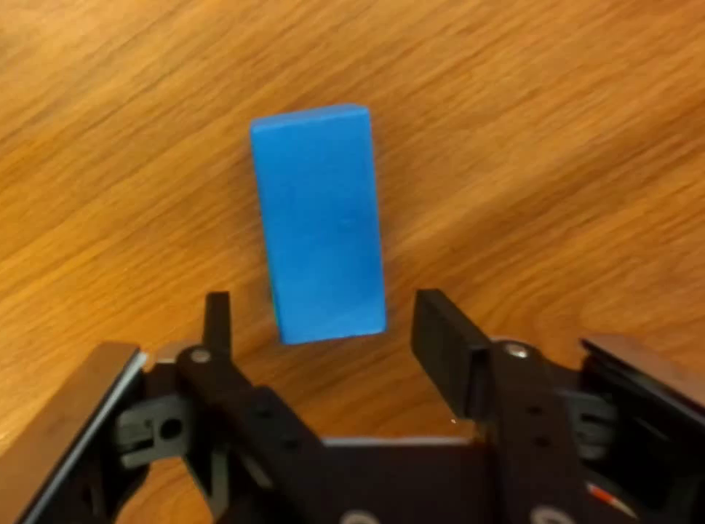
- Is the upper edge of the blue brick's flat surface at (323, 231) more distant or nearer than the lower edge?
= Nearer
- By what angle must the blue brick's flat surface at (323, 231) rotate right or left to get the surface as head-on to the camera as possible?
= Turn it left by 5°
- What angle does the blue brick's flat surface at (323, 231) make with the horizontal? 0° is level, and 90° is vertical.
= 1°
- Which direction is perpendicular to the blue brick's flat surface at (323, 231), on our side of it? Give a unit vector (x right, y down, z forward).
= x=0.13, y=0.32, z=-0.94
